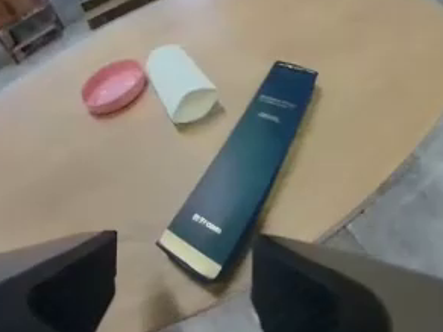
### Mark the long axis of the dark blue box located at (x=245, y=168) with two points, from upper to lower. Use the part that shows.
(x=294, y=62) and (x=187, y=271)

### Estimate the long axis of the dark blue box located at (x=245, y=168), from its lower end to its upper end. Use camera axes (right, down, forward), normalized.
[0.46, -0.81, 0.37]

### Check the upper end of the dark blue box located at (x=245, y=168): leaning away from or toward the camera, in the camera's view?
Away

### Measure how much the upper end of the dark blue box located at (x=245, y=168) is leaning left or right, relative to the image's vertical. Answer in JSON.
{"direction": "right", "degrees": 27}

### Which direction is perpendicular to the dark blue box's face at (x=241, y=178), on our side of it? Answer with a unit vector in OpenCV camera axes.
[-0.11, -0.47, -0.88]

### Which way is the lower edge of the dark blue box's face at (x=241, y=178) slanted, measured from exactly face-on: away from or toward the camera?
Toward

